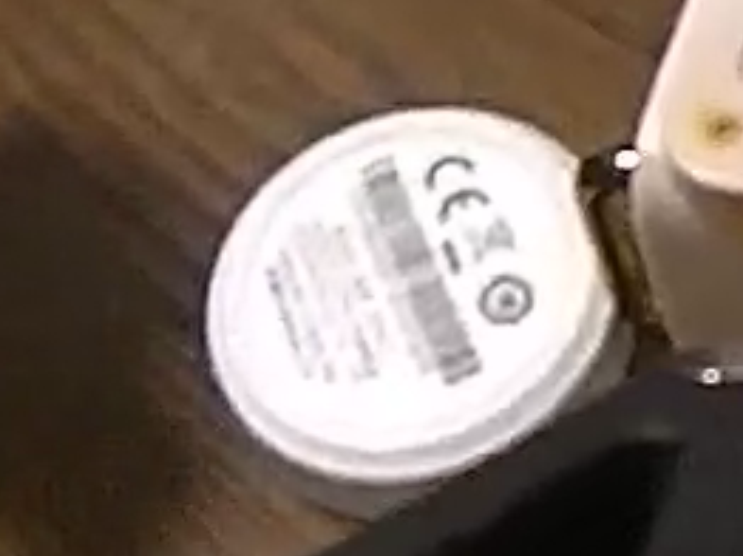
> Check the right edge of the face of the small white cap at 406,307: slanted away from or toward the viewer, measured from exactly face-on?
Toward.
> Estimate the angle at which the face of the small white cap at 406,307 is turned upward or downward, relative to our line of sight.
38 degrees up.
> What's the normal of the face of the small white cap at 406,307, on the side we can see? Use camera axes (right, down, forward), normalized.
(-0.31, -0.59, -0.74)
